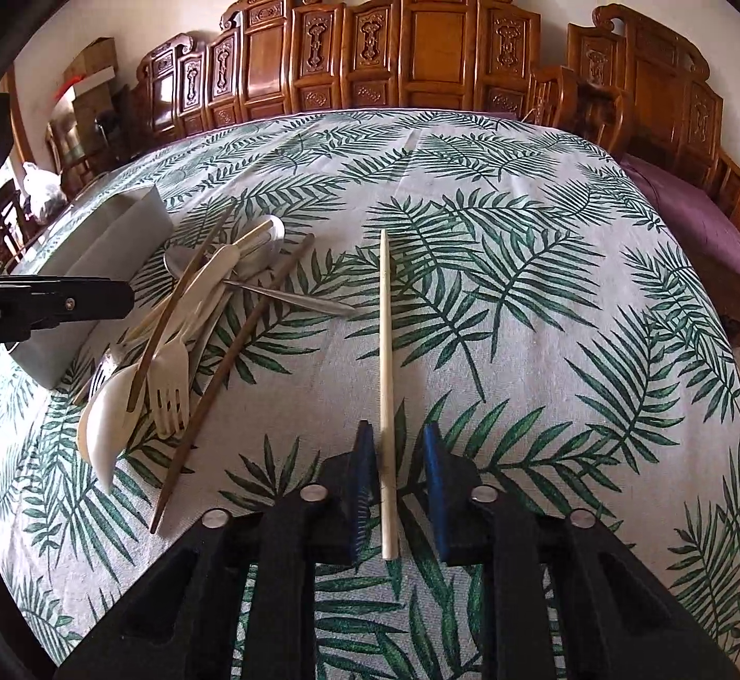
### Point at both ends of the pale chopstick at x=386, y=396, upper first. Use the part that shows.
x=384, y=229 and x=390, y=561

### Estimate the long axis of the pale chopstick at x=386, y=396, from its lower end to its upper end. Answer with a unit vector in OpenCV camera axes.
x=0.02, y=-0.80, z=0.60

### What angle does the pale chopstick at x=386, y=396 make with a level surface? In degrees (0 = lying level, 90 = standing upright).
1°

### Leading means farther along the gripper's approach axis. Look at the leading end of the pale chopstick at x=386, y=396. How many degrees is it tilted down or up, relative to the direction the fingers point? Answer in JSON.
{"direction": "up", "degrees": 41}

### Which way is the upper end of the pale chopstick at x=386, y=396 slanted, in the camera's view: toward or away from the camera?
away

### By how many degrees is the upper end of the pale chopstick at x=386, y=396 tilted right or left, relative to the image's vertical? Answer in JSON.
{"direction": "left", "degrees": 1}

